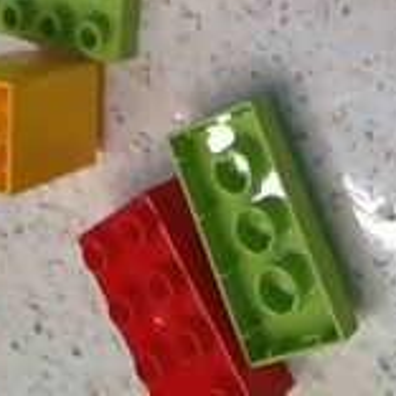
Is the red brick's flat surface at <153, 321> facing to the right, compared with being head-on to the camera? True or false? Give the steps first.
Normal (right, down, forward): [-0.53, 0.24, -0.81]
Result: False
